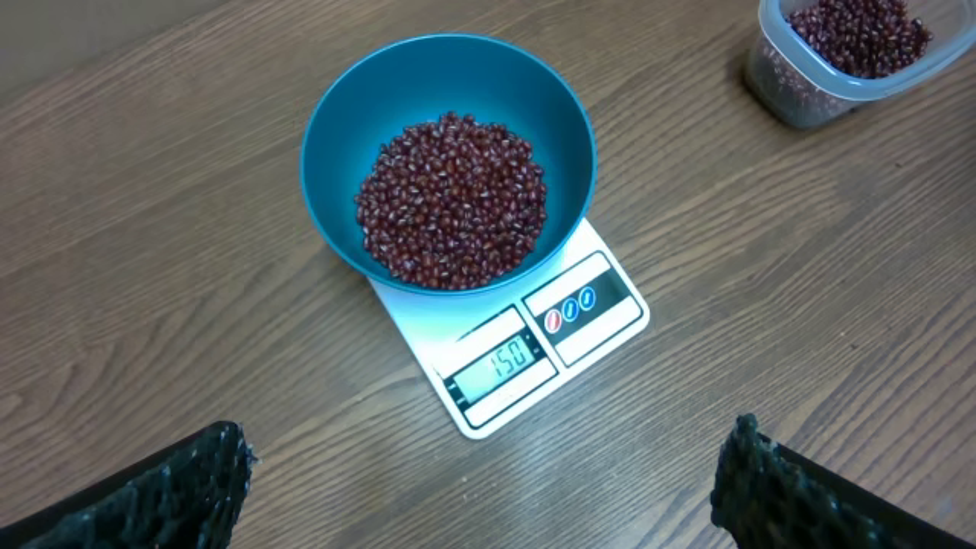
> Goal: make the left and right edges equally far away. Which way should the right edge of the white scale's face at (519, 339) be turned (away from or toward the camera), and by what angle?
turn it 7° toward the camera
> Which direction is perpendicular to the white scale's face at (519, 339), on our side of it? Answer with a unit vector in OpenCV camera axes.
(0.05, -0.23, -0.97)
